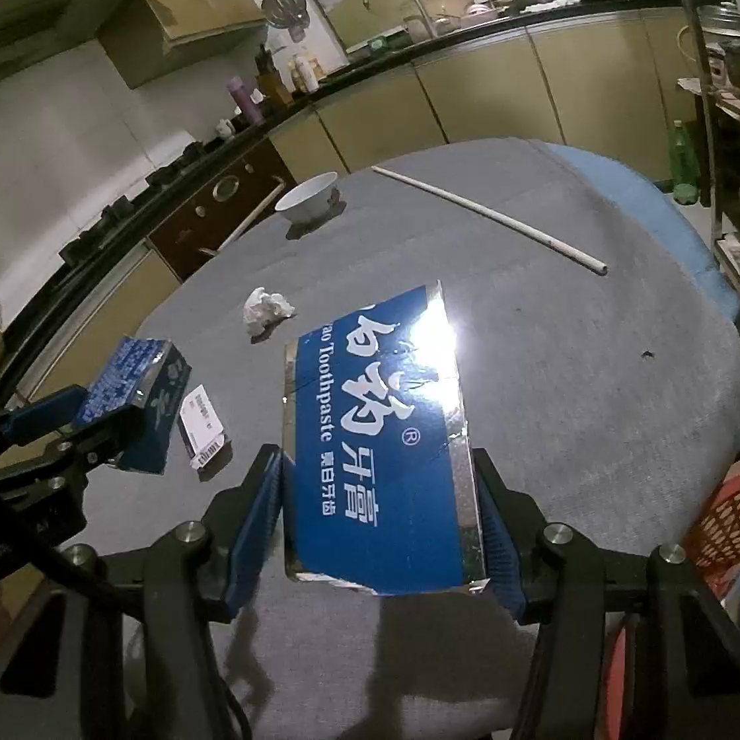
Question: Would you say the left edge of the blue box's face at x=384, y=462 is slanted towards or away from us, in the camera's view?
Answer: away

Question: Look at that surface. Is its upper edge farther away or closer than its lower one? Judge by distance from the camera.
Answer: farther away

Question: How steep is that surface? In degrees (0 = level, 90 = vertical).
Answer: 16 degrees

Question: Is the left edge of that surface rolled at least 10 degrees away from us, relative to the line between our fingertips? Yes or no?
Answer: yes

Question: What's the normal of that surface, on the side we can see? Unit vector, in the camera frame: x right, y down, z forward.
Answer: x=-0.33, y=-0.47, z=-0.82

